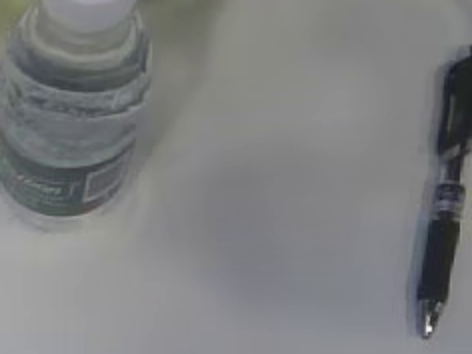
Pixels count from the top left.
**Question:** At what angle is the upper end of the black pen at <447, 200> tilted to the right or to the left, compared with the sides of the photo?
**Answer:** 7° right

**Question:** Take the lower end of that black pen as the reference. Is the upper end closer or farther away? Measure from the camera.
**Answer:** farther away

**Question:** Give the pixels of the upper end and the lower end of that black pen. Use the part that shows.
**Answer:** <465, 56> and <429, 339>

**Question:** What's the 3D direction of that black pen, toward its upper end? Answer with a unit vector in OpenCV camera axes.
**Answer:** [0.15, -0.87, 0.46]

